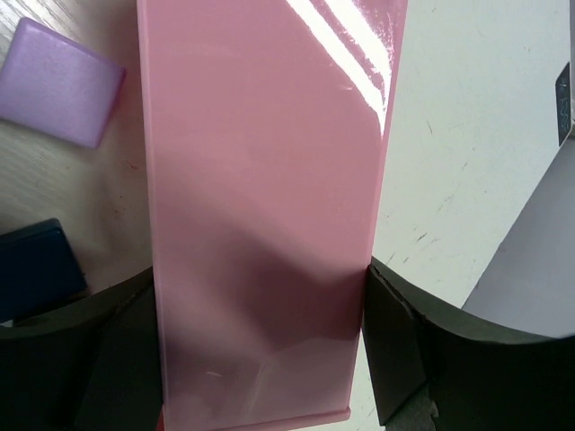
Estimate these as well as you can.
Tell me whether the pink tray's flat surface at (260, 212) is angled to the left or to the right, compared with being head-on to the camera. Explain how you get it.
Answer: Normal (right, down, forward): (0.25, 0.30, -0.92)
Result: right
